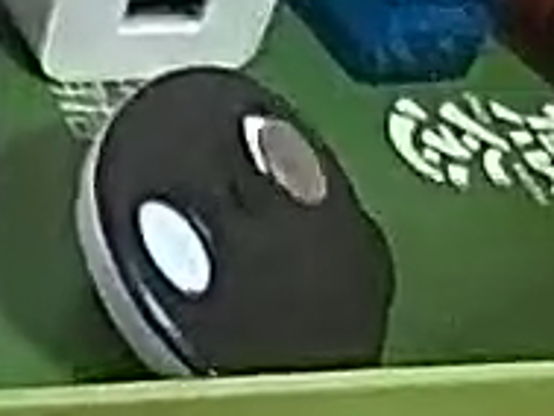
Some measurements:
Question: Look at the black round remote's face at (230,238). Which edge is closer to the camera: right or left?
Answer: left

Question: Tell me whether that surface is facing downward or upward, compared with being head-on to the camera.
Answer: up

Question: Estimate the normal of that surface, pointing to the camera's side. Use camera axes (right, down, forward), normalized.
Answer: x=0.68, y=-0.46, z=-0.57

